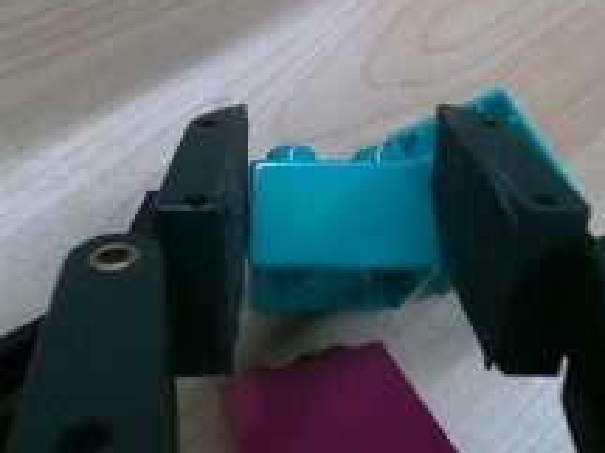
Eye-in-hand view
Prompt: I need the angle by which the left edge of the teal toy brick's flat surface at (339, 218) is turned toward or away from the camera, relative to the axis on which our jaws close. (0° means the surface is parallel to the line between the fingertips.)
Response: 2 deg toward the camera

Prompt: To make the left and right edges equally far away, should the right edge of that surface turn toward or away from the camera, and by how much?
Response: Turn it 7 deg toward the camera

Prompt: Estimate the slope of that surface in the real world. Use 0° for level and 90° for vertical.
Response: 8 deg

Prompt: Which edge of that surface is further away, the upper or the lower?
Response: The upper edge

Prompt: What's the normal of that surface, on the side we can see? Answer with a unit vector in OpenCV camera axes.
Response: (0.07, -0.27, -0.96)

